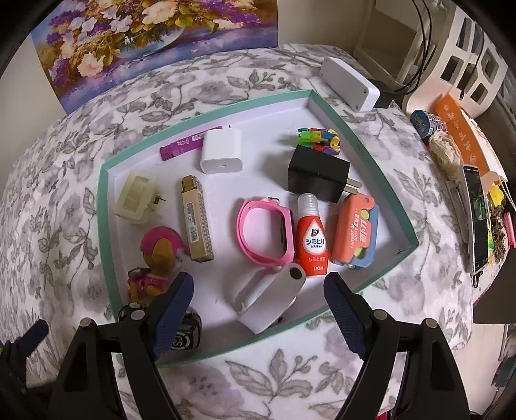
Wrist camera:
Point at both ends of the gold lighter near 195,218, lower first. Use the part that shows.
203,262 and 190,175
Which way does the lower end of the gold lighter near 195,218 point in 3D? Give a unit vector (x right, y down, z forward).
[0.26, 0.90, -0.36]
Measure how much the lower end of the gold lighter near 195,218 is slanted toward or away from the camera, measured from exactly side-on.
Toward by 24 degrees.
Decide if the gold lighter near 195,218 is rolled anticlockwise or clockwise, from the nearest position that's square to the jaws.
Anticlockwise.
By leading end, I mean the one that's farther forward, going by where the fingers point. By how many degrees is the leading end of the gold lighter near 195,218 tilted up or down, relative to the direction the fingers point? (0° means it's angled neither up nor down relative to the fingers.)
Up by 57 degrees.
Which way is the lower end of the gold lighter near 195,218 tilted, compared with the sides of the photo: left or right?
Right.
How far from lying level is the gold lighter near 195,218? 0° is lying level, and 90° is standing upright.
0 degrees.
